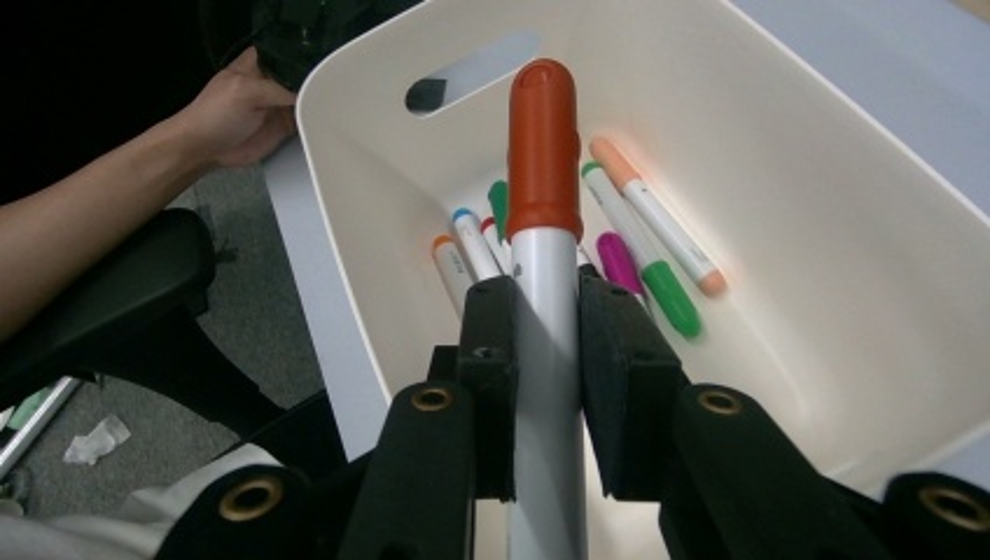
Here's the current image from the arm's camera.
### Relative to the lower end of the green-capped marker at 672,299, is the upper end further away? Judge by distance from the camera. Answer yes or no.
Yes

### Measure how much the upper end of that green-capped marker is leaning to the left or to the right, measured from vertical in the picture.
To the left by 33°

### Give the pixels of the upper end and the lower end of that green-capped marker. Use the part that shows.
650,265 and 695,334

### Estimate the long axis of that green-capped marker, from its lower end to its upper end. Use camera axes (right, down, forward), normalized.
x=-0.41, y=-0.83, z=0.38

